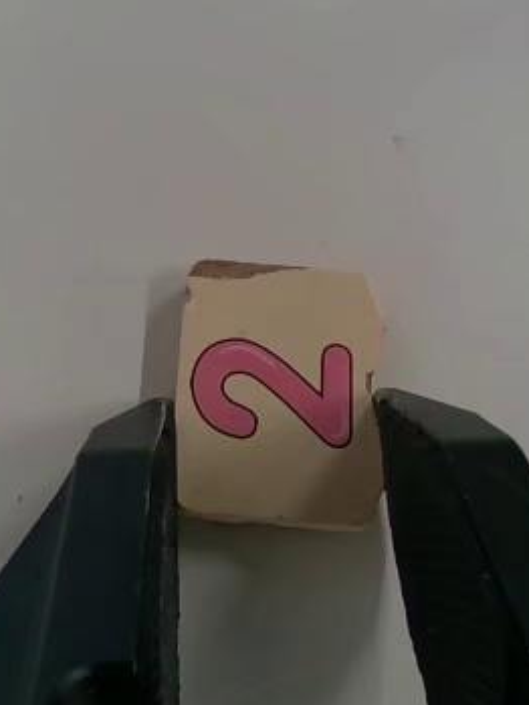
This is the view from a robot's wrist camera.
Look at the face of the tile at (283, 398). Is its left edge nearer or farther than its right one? nearer
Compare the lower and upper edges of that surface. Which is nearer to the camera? the lower edge
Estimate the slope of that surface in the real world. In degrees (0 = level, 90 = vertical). 3 degrees
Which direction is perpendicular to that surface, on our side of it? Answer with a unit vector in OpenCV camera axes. (0.13, -0.33, -0.94)
